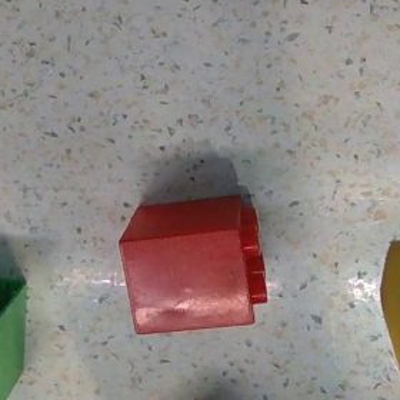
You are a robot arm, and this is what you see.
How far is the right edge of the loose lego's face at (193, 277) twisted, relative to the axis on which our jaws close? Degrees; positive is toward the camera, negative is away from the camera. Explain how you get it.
Normal (right, down, forward): (-0.08, 0.32, -0.94)
Line between the fingertips: (1.00, -0.01, 0.03)
Result: 7
